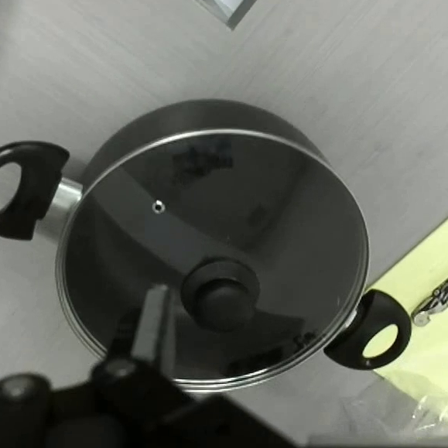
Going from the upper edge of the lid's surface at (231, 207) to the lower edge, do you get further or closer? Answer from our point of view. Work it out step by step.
Normal (right, down, forward): x=0.14, y=0.54, z=-0.83
Result: further

